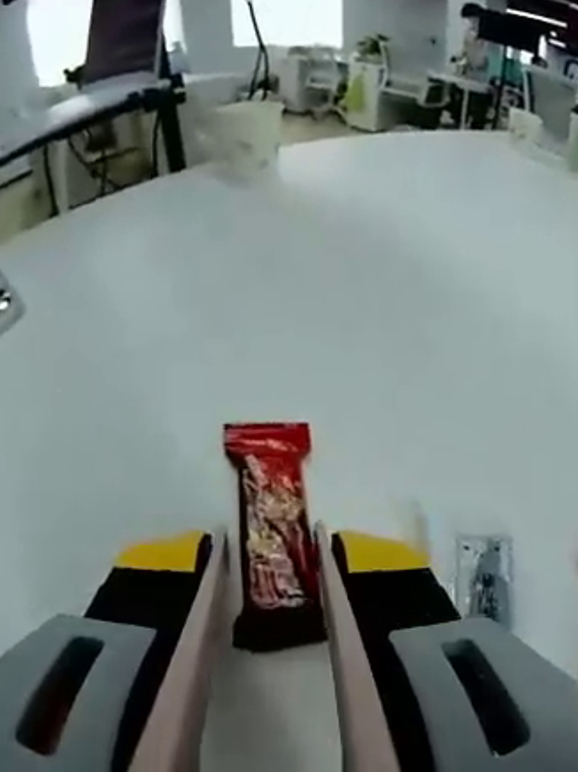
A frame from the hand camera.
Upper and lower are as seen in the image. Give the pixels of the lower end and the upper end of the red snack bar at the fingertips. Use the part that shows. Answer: <285, 649> and <267, 422>
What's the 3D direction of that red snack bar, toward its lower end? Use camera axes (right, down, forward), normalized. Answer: (0.10, 0.74, -0.66)
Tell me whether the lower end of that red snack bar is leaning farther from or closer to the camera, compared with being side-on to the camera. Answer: Closer to the camera.
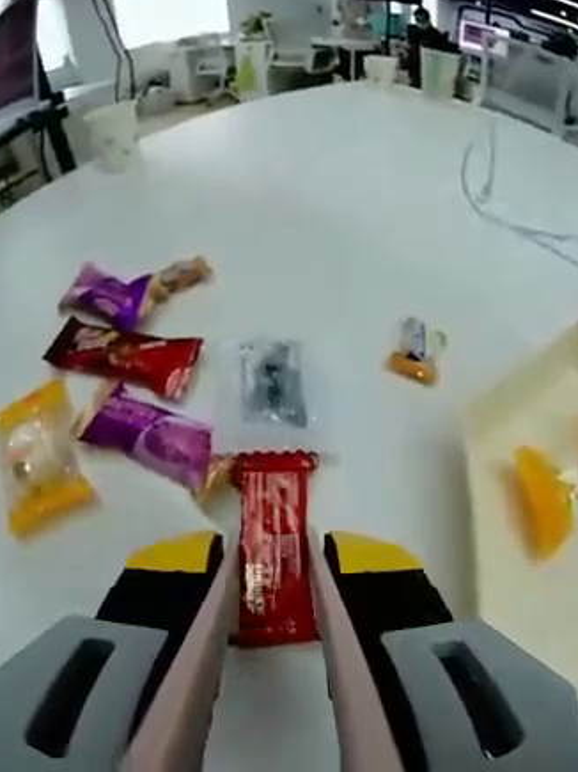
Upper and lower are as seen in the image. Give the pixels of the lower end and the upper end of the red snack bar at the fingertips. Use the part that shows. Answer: <276, 647> and <271, 453>
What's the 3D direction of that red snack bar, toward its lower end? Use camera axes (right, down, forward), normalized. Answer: (0.05, 0.82, -0.56)
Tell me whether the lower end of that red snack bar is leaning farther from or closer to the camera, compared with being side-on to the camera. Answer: Closer to the camera.
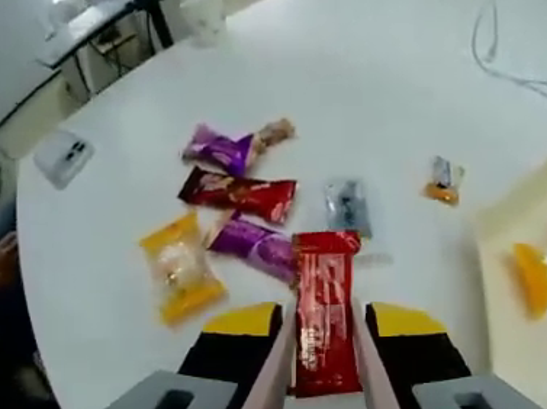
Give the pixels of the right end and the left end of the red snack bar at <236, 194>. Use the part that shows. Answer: <293, 206> and <180, 181>
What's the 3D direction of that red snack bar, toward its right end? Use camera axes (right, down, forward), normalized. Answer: (0.91, 0.18, -0.37)
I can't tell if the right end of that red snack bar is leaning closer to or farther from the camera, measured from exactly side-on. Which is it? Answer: Closer to the camera.
